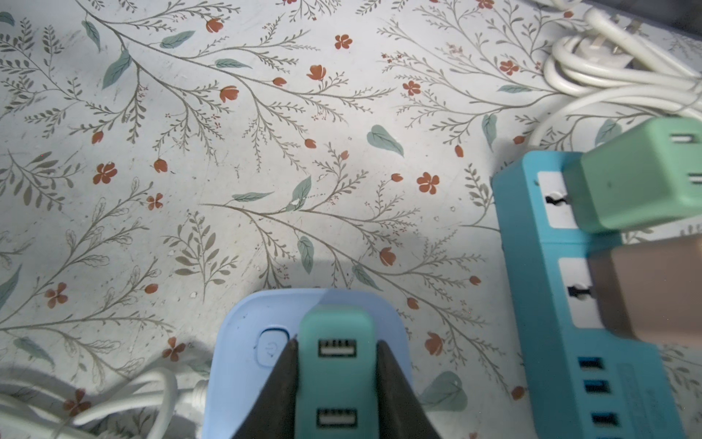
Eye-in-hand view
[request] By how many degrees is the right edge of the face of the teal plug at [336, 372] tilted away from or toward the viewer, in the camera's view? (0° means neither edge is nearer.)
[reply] 0°
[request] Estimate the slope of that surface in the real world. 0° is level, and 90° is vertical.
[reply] 1°
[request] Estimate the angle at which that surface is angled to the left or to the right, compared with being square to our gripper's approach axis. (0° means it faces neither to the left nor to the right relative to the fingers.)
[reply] 0°
